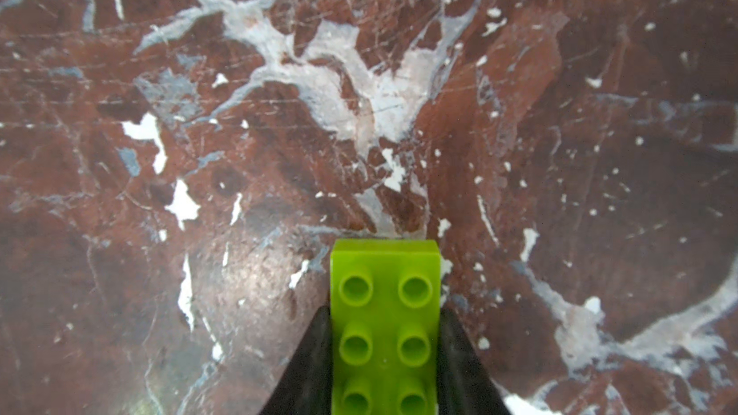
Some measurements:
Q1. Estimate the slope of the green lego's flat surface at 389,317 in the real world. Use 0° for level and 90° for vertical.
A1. 6 degrees.

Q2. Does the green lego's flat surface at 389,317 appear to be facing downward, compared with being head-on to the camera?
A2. Yes.

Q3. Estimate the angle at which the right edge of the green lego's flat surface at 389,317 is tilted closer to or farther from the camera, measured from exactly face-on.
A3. 0 degrees.

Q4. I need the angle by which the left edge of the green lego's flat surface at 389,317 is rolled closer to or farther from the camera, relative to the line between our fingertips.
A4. 2 degrees farther.

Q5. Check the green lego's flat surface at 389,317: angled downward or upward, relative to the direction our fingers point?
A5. Up.

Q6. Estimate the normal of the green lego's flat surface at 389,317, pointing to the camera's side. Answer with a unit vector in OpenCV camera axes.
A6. x=-0.07, y=0.19, z=-0.98

